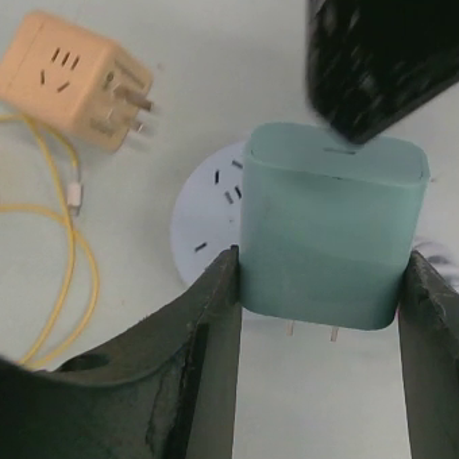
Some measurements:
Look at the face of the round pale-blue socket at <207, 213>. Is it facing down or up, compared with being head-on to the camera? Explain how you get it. Normal (right, down, forward): (-0.34, -0.14, -0.93)
Result: Up.
